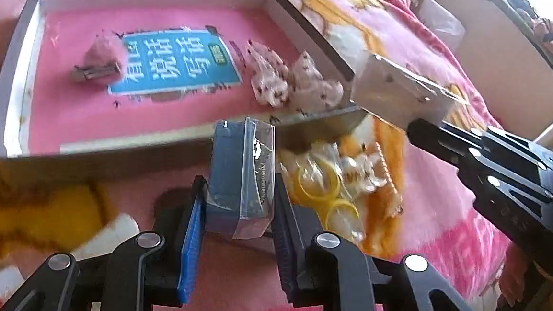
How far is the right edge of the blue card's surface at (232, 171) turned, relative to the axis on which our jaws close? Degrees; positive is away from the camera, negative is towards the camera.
-3
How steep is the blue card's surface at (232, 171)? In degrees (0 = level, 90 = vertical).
18°
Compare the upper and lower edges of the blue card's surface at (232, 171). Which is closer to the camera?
Lower
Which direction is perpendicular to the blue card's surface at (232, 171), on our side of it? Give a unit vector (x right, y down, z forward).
(0.07, -0.49, -0.87)
